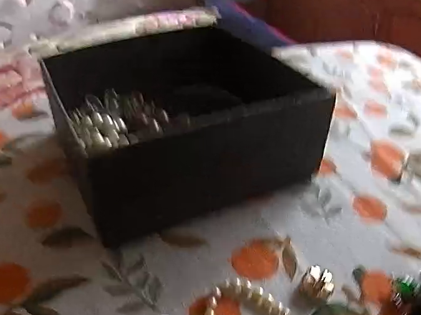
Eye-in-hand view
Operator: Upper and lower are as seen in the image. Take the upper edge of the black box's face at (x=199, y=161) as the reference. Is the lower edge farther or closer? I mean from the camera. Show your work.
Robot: Normal (right, down, forward): (0.47, 0.54, -0.69)
Result: farther
